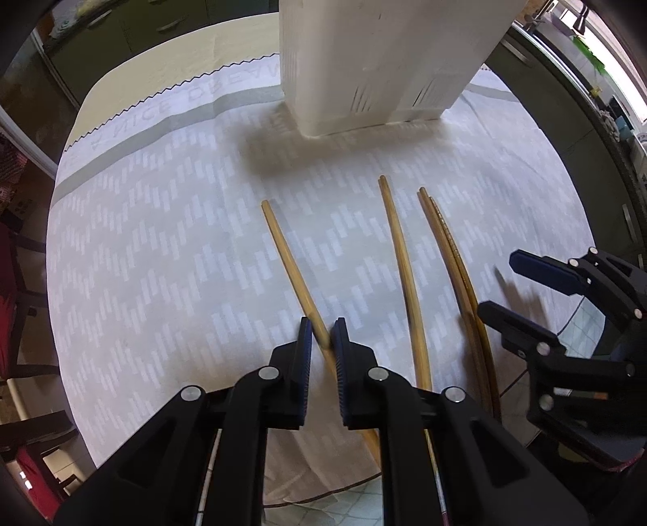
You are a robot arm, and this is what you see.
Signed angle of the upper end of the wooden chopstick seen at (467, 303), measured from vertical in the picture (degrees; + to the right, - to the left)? -17
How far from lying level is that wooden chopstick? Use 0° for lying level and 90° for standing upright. 1 deg
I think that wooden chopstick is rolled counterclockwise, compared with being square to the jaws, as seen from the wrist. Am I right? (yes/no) yes
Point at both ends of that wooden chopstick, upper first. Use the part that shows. (420, 188) and (493, 423)
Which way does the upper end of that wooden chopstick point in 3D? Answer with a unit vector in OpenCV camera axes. (-0.34, -0.93, 0.16)
